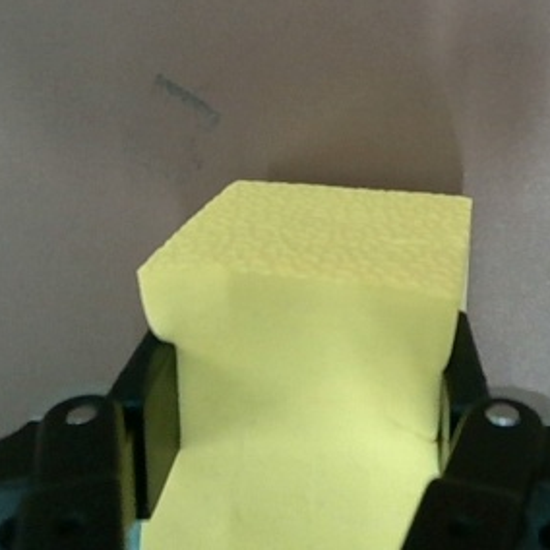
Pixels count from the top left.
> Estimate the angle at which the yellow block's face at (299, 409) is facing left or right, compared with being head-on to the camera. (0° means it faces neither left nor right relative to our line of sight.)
15 degrees left.
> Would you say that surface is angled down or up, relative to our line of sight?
Down.
